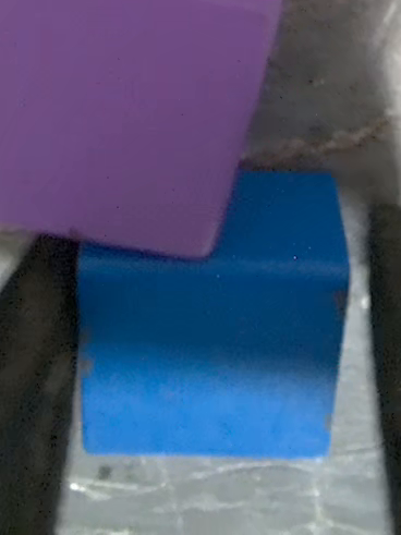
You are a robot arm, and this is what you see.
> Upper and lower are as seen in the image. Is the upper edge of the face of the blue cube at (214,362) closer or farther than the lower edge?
Closer.
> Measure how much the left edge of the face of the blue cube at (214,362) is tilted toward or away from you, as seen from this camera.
Away by 1 deg.
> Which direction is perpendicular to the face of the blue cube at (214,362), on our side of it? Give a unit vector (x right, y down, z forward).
x=-0.03, y=0.72, z=-0.69
